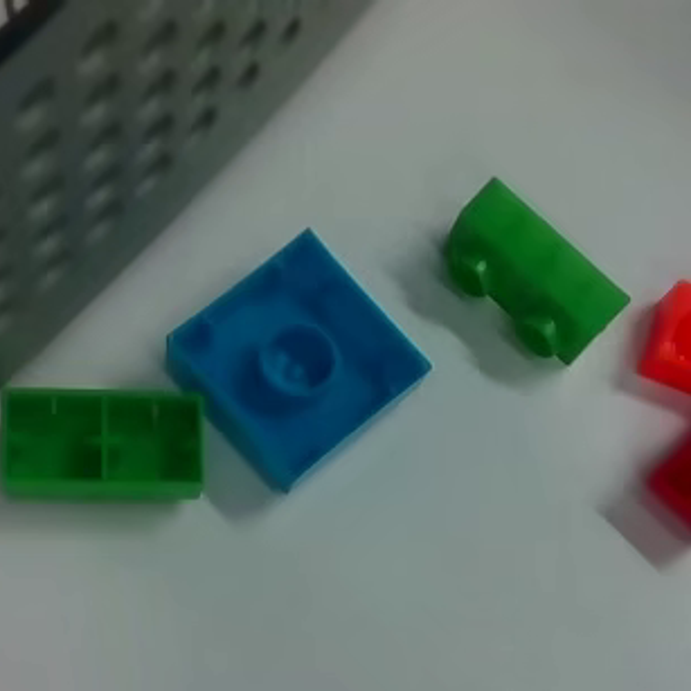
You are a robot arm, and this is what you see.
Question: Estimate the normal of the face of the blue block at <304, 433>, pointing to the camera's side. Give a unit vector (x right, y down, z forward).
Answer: x=0.15, y=-0.37, z=-0.92

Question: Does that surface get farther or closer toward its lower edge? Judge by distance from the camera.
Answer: closer

